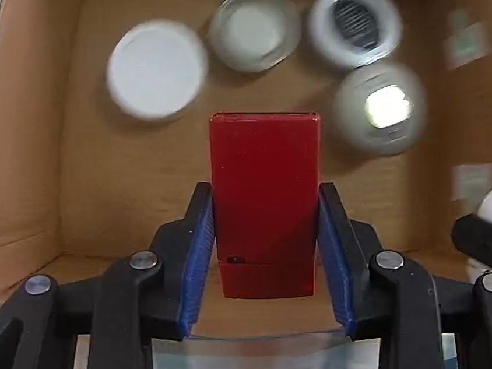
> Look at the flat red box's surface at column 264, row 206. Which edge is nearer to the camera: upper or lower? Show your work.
Normal (right, down, forward): x=-0.05, y=0.36, z=-0.93
Result: Upper.
